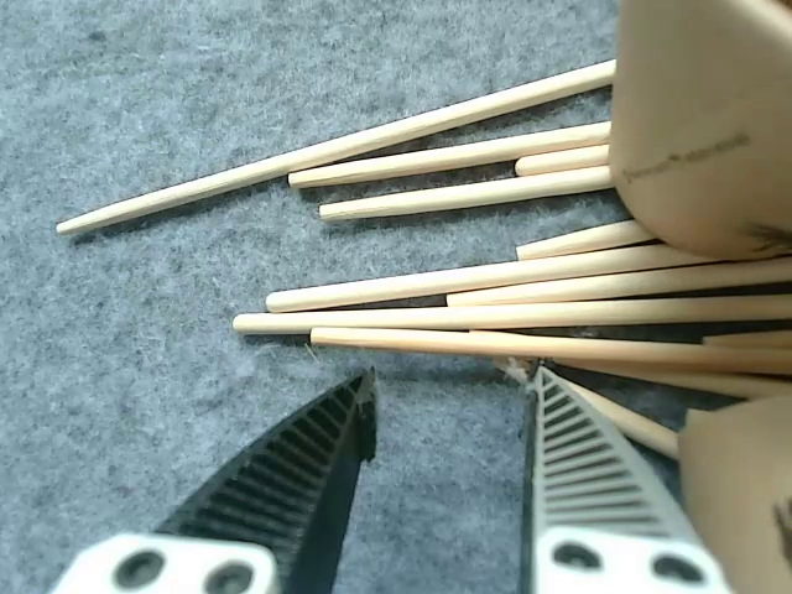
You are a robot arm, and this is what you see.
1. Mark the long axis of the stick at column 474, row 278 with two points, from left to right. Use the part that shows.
column 266, row 304 and column 709, row 248
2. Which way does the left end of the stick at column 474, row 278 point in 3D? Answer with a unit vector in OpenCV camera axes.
(-0.97, 0.12, 0.21)
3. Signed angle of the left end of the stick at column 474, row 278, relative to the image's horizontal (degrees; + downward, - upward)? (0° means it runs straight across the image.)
7
